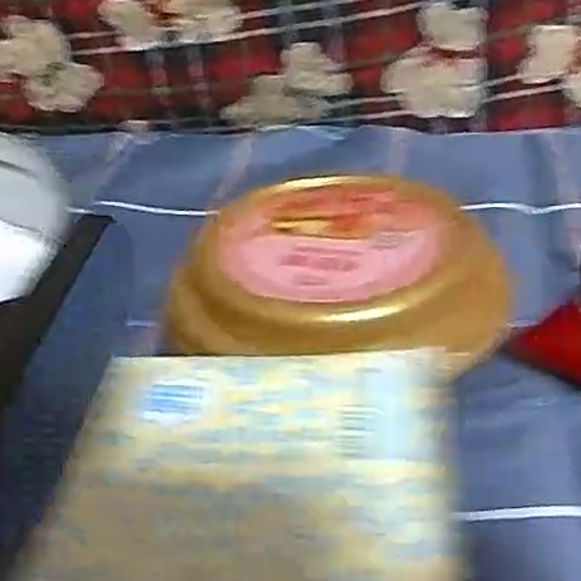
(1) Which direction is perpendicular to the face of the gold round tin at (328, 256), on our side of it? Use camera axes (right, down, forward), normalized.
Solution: x=-0.10, y=-0.80, z=-0.59
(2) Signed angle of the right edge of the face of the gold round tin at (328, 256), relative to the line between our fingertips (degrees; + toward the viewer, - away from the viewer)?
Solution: 4
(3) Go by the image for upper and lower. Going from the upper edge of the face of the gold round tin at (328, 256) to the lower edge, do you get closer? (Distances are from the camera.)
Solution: Yes.
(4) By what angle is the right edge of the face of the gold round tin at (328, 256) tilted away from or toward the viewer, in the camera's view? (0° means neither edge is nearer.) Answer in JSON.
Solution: {"direction": "toward", "degrees": 8}
